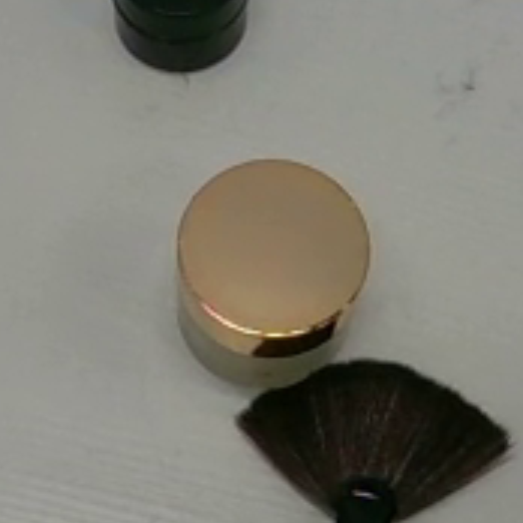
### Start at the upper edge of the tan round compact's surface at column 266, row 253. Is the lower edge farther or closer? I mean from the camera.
closer

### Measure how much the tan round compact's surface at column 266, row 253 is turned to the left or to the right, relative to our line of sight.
4 deg right

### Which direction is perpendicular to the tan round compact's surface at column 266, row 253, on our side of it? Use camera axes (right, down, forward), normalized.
(0.06, -0.39, -0.92)

